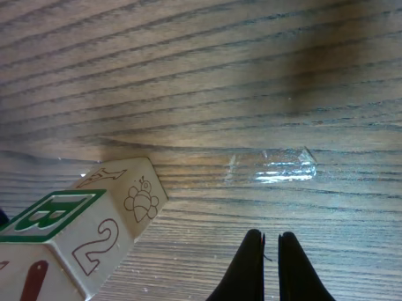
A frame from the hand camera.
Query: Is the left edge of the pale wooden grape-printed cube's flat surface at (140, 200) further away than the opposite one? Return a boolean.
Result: False
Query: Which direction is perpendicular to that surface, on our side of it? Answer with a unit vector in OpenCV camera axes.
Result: x=0.88, y=-0.13, z=-0.46
